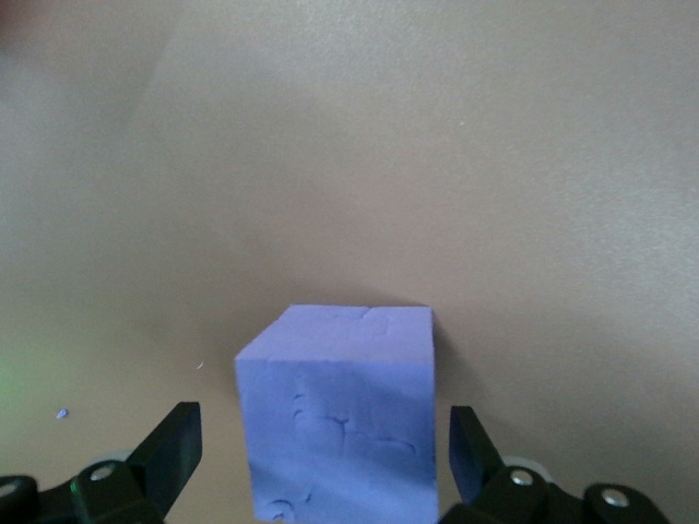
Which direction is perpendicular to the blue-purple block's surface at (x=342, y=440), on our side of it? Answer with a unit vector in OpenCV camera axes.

[-0.13, 0.14, -0.98]

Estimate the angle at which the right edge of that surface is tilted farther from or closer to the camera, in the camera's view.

10 degrees closer to the camera

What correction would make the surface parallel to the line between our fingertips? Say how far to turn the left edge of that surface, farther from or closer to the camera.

Turn it 7 degrees closer to the camera

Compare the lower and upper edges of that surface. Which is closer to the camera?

The upper edge

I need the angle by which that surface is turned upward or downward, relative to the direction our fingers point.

3 degrees downward

